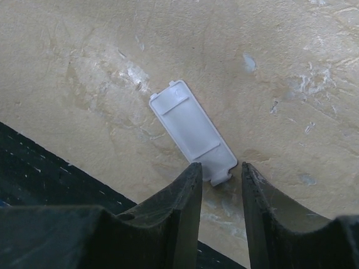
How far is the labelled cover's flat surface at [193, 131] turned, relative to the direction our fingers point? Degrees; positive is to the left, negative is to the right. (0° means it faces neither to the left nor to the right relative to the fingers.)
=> 10
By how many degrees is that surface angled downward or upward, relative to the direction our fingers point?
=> Up by 31°
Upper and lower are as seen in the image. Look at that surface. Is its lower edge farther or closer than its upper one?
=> Farther
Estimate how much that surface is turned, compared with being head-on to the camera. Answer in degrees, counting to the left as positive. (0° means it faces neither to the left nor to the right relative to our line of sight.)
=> 16
